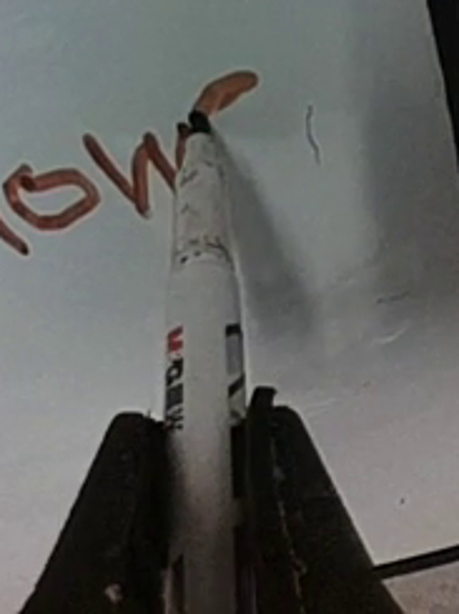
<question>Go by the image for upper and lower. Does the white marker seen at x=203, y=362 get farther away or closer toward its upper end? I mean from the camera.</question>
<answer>Farther away.</answer>
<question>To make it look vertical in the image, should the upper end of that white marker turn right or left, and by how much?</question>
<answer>0 deg.</answer>
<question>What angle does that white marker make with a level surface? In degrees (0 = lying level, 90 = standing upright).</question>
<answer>30 deg.</answer>
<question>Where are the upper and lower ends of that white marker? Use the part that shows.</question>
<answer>x=205, y=111 and x=201, y=613</answer>
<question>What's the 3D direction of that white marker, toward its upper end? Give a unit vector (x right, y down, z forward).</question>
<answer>[-0.02, -0.63, 0.78]</answer>
